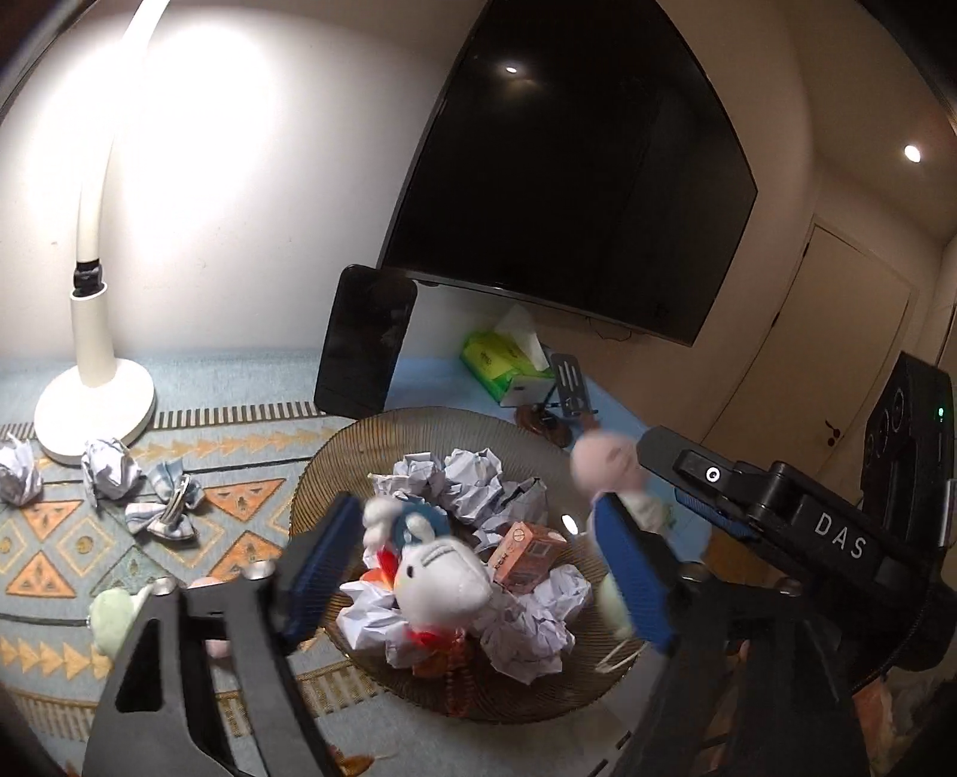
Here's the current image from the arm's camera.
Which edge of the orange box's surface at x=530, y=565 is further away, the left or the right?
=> the right edge
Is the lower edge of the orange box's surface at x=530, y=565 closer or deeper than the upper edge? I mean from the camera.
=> deeper
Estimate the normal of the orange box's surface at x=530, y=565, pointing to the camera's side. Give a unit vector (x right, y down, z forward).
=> [0.39, 0.26, -0.89]
